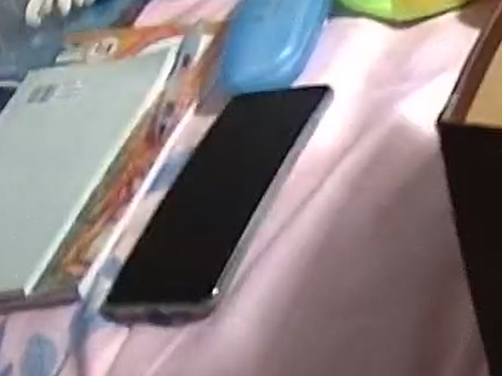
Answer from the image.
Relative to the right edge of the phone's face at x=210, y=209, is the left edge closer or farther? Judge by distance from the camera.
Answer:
Farther.
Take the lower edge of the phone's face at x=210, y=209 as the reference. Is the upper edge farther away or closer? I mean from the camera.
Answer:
Farther away.
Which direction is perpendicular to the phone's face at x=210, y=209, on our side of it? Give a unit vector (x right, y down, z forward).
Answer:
(-0.39, -0.74, -0.55)
